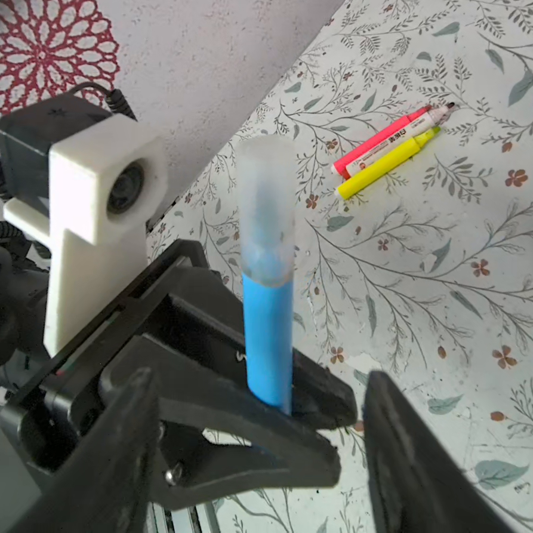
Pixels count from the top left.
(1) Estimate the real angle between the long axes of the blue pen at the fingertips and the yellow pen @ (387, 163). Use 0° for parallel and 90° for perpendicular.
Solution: 52 degrees
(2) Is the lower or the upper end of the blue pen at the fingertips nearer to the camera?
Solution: the upper end
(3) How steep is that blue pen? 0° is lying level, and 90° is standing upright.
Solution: 48 degrees
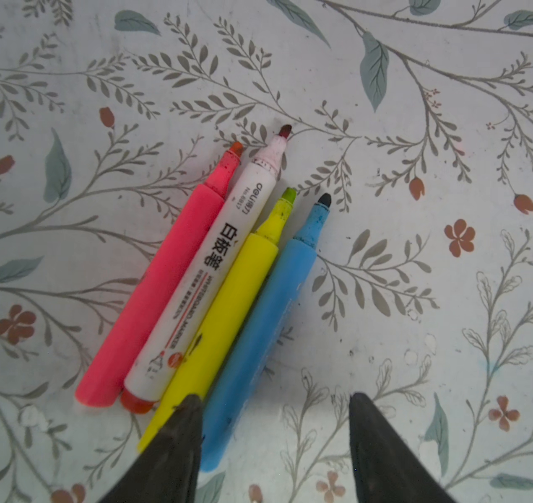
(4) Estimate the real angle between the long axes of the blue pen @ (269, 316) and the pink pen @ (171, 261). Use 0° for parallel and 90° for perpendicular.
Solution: 1 degree
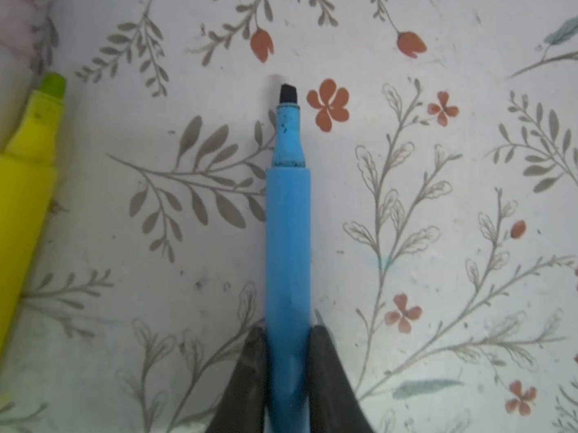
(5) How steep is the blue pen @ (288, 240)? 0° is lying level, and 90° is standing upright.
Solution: 3 degrees
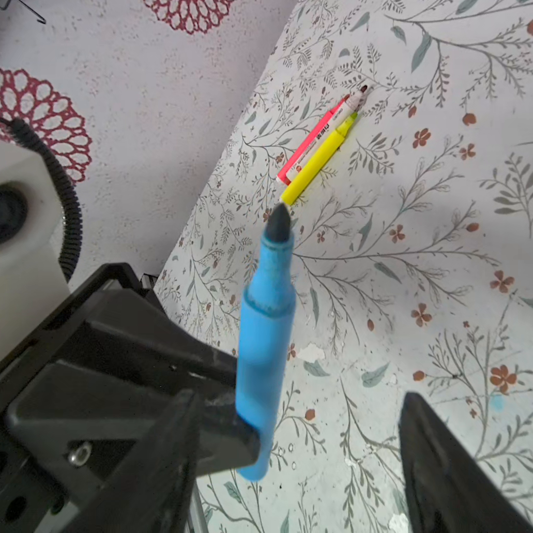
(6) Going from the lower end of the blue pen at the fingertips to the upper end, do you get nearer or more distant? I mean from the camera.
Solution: nearer
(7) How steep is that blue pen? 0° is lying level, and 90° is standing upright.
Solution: 31 degrees
